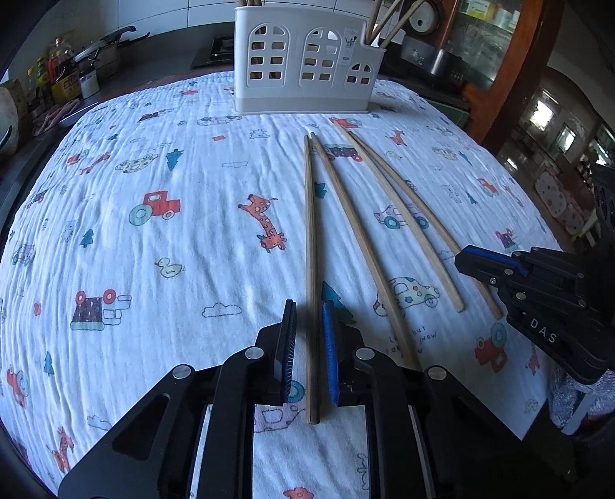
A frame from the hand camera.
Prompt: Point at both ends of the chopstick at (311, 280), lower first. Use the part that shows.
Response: (314, 424) and (308, 135)

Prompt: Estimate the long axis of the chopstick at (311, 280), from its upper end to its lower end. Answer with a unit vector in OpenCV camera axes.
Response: [0.01, 0.84, -0.54]

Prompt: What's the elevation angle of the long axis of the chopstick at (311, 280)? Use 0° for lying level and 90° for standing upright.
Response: 1°.

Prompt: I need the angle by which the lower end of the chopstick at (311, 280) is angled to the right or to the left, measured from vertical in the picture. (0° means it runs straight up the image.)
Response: 1° to the right.

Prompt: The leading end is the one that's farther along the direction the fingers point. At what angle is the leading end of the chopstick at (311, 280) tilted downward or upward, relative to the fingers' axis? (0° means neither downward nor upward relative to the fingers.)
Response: 42° upward.

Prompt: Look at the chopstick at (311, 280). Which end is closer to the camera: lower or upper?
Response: The lower end.

